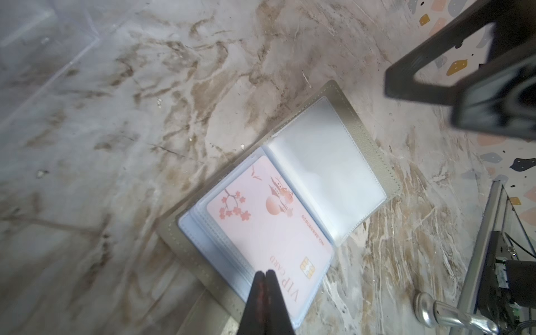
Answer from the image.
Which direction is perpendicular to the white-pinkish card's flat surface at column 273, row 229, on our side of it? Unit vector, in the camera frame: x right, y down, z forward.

x=0.51, y=-0.27, z=-0.82

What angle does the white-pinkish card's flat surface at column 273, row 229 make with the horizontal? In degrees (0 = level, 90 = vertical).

1°

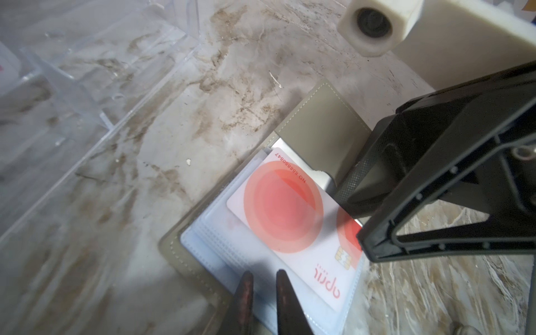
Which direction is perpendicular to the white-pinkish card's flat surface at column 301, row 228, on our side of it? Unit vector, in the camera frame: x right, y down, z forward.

x=0.36, y=-0.39, z=-0.85

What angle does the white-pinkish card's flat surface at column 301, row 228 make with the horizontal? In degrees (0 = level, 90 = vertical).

2°

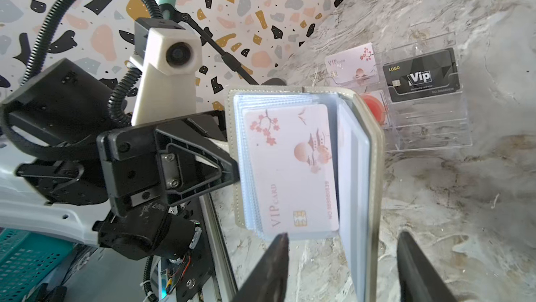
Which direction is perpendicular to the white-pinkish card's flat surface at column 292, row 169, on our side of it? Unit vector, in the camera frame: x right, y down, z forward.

x=-0.32, y=0.37, z=-0.87

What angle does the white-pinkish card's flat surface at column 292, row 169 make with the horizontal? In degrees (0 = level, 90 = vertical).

59°

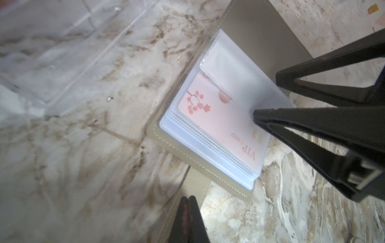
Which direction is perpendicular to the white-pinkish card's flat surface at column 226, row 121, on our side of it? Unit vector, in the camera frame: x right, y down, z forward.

x=0.42, y=-0.21, z=-0.88

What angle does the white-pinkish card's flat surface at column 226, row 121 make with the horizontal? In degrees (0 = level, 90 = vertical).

0°

